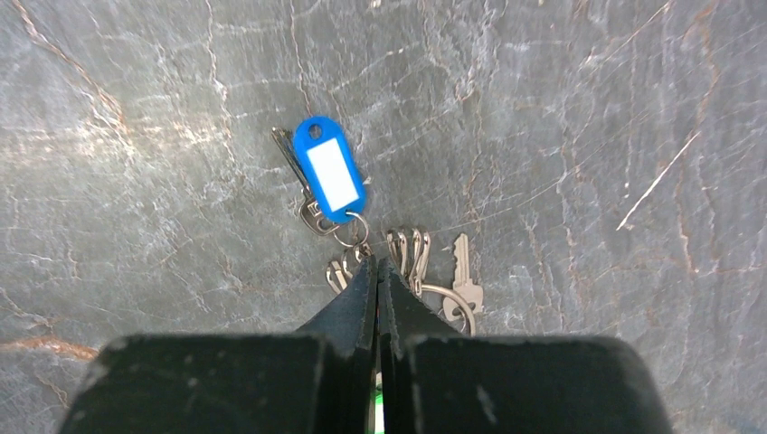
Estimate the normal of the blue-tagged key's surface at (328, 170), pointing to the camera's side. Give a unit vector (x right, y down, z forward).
(0.38, 0.29, -0.88)
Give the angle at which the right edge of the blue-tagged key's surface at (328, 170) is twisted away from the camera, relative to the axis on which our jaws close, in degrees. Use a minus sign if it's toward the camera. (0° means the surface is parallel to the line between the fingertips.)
22
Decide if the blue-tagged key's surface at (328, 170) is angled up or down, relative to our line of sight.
Down
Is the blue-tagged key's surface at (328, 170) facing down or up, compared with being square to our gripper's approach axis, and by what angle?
Up by 33°
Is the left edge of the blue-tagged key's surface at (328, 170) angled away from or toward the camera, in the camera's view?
Toward the camera
